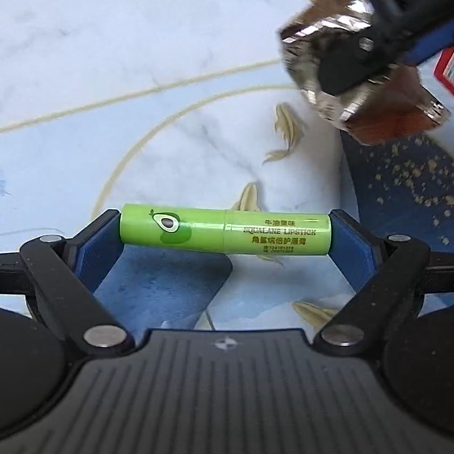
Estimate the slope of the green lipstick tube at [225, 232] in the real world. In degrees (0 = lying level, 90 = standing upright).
6°.
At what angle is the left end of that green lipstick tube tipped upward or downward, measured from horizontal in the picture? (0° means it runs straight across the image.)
3° up.
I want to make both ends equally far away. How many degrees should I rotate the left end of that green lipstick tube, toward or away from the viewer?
Turn it 2° toward the viewer.
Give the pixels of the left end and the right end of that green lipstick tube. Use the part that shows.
[120, 224] and [330, 235]
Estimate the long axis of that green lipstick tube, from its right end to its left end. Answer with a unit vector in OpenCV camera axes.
[-1.00, -0.06, 0.03]
